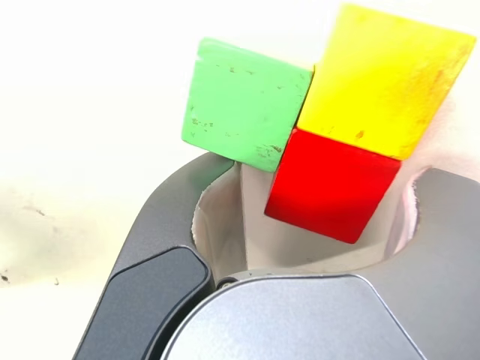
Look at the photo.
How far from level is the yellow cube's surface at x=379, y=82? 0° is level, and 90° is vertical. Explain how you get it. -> Normal (right, down, forward): (-0.21, 0.42, -0.88)
Up: (-0.22, 0.45, -0.86)
Result: 2 deg
